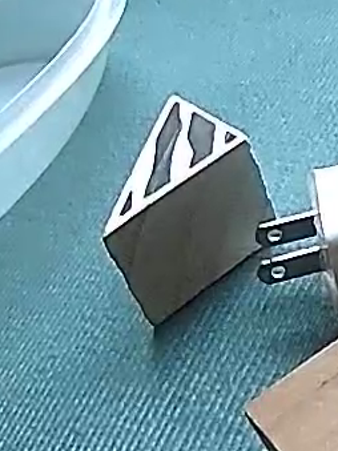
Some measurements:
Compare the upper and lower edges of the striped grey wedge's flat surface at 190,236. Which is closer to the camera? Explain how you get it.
Normal (right, down, forward): x=0.44, y=0.36, z=-0.82
Result: Upper.
